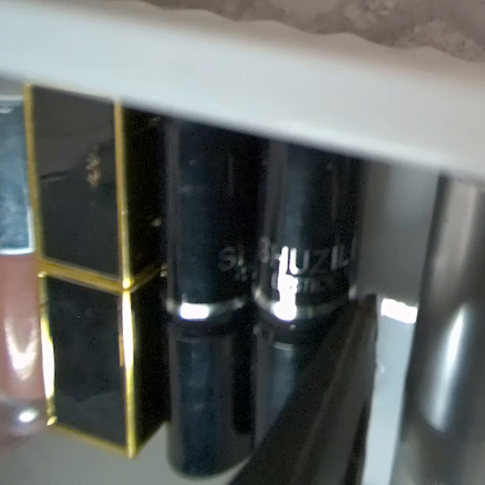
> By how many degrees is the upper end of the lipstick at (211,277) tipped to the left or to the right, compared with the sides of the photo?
0 degrees.
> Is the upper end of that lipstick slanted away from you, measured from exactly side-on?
No.
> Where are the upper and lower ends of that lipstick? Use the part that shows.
(210,116) and (213,474)
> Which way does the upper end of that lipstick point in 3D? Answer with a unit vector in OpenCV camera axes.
[-0.06, -0.89, -0.46]
